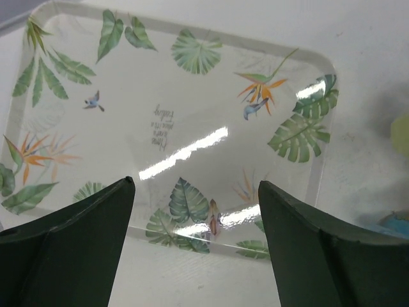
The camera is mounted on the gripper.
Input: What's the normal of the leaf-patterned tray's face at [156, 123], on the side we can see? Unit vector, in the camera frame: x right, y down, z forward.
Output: (0.01, -0.01, -1.00)
